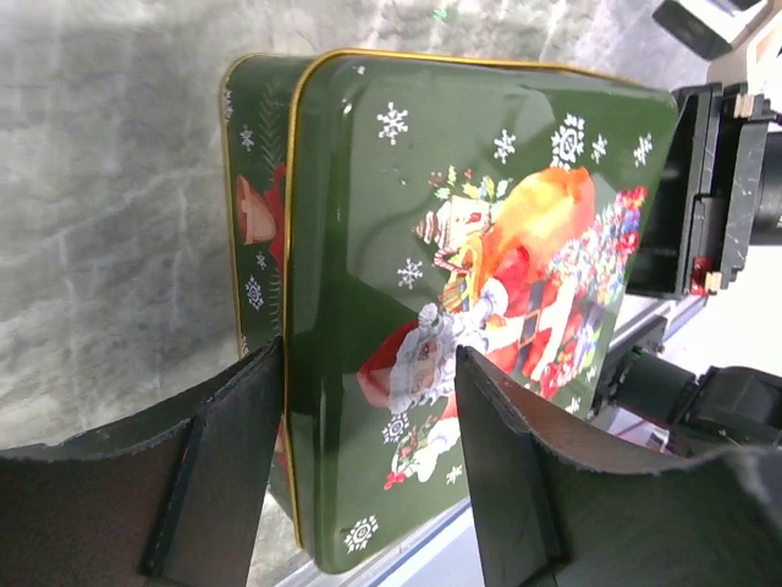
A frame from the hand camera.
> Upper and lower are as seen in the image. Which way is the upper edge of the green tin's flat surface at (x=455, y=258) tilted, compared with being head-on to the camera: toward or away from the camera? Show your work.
Normal (right, down, forward): (0.61, 0.35, -0.71)
Result: toward
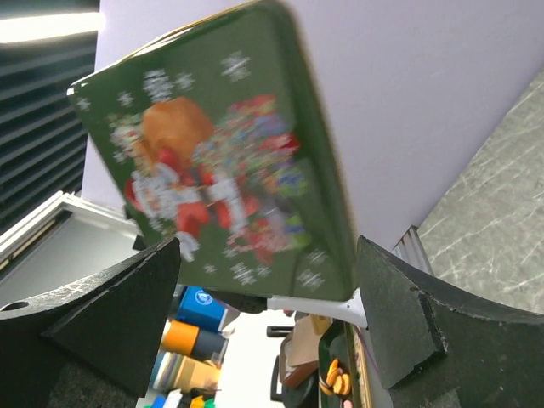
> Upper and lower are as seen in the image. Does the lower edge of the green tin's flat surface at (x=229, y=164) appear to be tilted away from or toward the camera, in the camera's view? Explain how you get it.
Normal (right, down, forward): (-0.45, 0.47, -0.76)
Result: away
